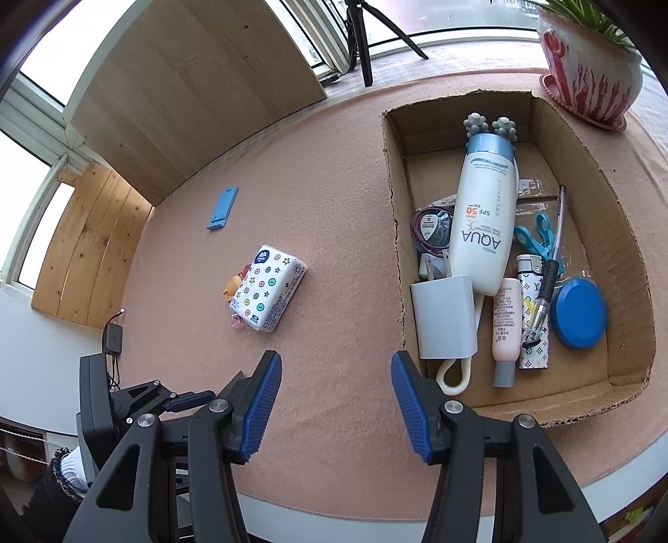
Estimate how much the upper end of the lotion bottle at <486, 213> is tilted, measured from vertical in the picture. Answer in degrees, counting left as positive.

-6

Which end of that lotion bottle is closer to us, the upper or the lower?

Lower

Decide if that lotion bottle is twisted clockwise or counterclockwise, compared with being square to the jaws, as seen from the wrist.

Clockwise

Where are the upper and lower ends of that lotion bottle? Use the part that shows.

<489, 133> and <473, 292>

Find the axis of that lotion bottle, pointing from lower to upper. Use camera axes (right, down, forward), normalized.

x=0.33, y=-0.92, z=0.20

